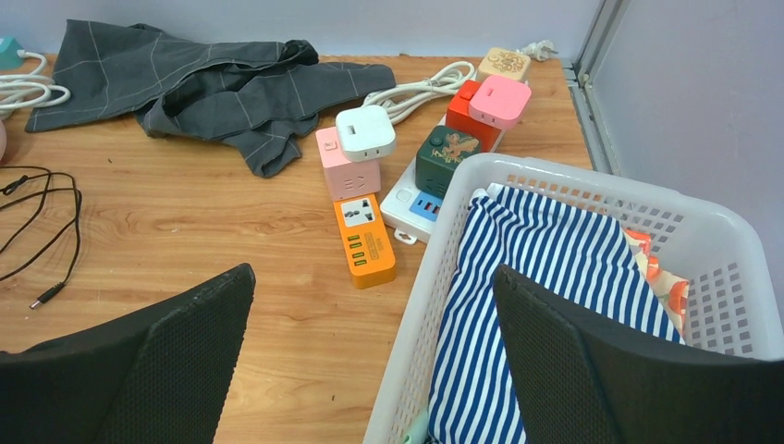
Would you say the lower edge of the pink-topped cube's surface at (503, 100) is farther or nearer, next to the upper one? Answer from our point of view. nearer
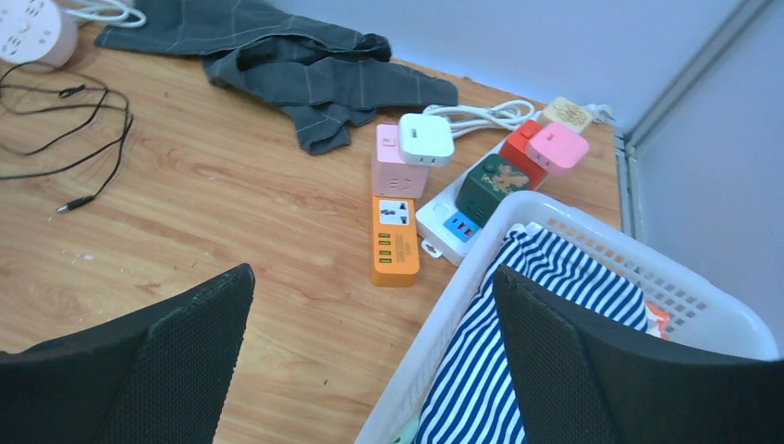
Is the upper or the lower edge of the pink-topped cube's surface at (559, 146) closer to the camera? the lower edge
